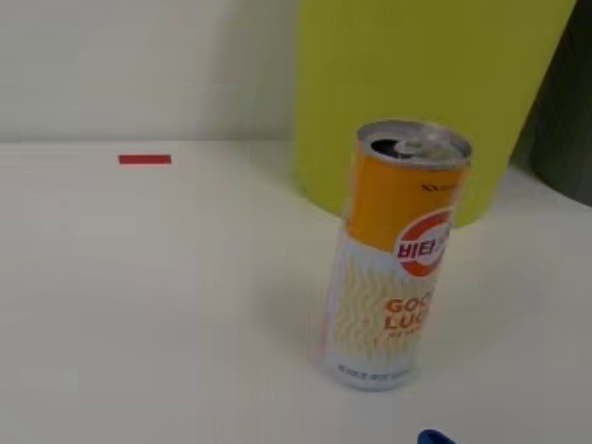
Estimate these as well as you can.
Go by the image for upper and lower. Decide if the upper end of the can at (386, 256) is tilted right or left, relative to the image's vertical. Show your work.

Ends: upper (417, 122); lower (357, 387)
Result: Right.

